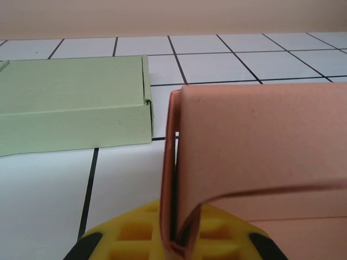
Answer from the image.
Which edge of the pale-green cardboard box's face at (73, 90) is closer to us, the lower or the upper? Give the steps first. Normal (right, down, forward): x=0.02, y=-0.76, z=-0.65
Result: Lower.
